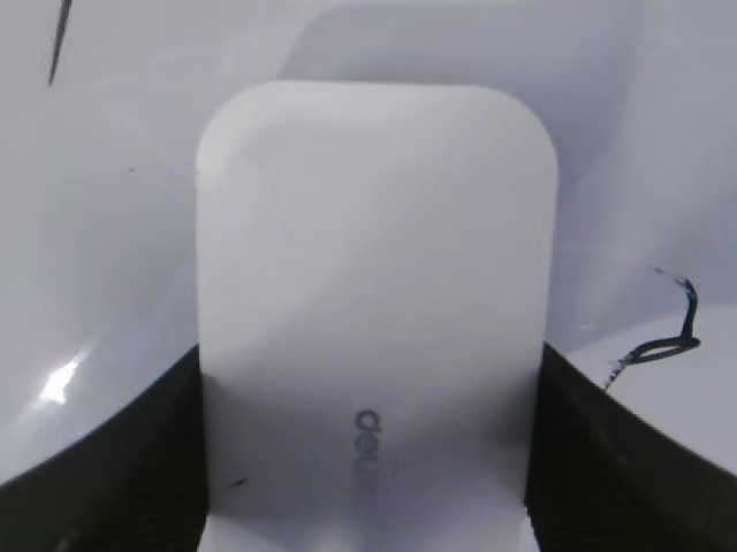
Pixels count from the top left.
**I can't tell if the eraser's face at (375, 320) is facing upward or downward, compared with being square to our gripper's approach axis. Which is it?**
up

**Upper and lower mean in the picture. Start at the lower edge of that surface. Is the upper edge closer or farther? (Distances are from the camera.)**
closer

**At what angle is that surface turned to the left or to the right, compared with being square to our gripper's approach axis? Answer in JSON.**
{"direction": "left", "degrees": 1}

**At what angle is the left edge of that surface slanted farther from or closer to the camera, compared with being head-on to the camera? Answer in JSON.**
{"direction": "closer", "degrees": 1}

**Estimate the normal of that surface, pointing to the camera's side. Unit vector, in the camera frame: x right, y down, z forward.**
[0.01, 0.24, -0.97]

